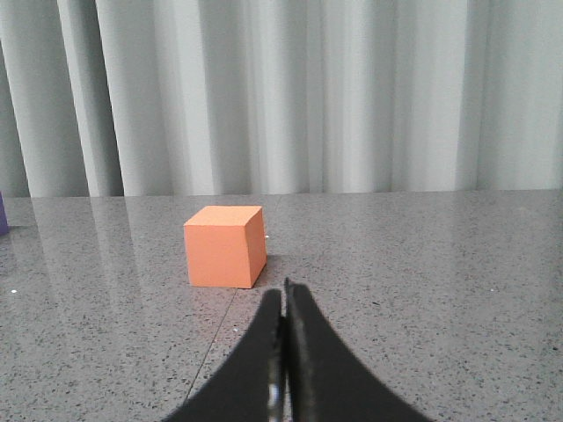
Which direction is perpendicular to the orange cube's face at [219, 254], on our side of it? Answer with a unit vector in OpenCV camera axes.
[-0.18, 0.30, -0.94]
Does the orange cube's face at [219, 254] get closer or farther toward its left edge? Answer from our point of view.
Farther
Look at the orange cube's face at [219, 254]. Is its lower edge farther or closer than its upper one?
Farther
